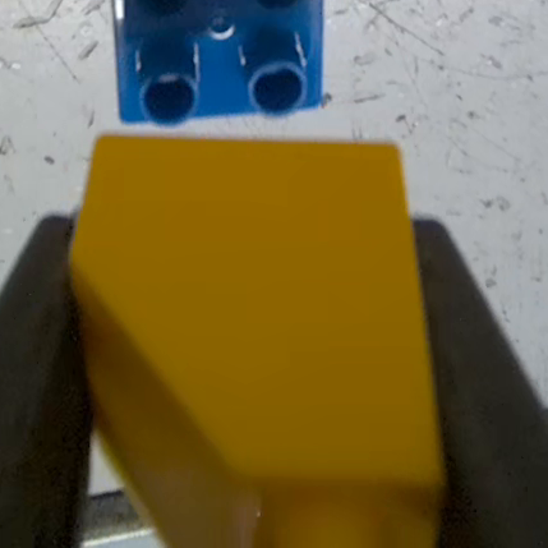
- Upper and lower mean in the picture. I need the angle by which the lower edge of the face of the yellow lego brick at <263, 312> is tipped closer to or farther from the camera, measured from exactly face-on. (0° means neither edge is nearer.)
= 23° closer to the camera
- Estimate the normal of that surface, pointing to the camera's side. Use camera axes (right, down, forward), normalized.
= x=0.01, y=-0.43, z=-0.90
